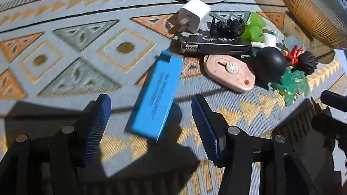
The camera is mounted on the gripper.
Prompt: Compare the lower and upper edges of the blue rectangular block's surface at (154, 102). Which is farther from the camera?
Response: the upper edge

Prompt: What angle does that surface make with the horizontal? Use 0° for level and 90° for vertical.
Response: 2 deg

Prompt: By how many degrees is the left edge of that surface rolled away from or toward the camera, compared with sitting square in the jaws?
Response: 1 deg away from the camera

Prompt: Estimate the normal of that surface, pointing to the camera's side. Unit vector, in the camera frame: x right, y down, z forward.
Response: [0.13, -0.33, -0.94]

